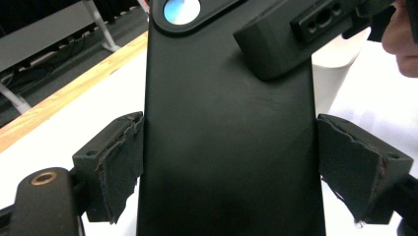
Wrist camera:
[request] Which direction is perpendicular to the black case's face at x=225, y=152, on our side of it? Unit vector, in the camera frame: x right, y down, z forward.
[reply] (-0.08, -0.08, -0.99)
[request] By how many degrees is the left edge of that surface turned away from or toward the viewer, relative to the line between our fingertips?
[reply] 5 degrees away from the viewer
